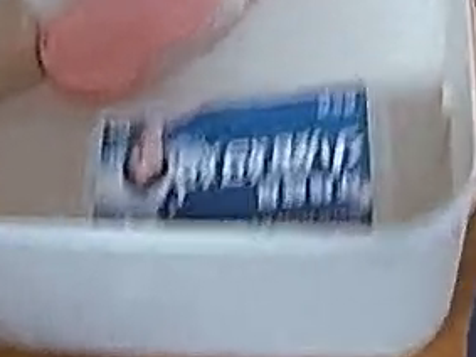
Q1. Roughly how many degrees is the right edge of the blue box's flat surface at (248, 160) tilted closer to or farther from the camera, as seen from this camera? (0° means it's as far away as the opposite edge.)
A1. 16 degrees closer

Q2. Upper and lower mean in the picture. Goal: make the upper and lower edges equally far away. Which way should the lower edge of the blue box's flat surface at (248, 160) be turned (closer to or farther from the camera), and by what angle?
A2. turn it 34 degrees farther from the camera

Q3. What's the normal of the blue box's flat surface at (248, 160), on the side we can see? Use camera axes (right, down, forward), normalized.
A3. x=-0.24, y=-0.52, z=-0.82

